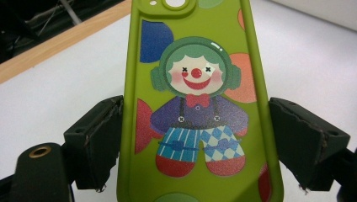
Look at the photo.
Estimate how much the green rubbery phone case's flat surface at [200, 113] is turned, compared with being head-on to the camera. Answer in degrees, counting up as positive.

14

